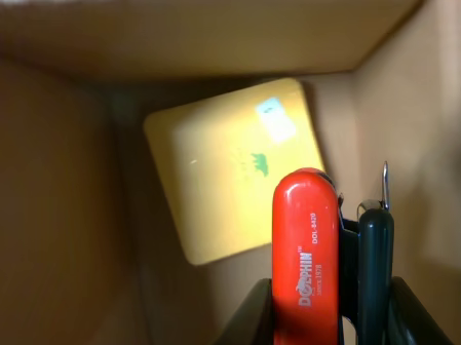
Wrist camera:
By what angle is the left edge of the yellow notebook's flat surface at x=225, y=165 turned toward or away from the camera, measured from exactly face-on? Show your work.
Normal (right, down, forward): x=-0.16, y=0.05, z=-0.99
Result: 10° away from the camera
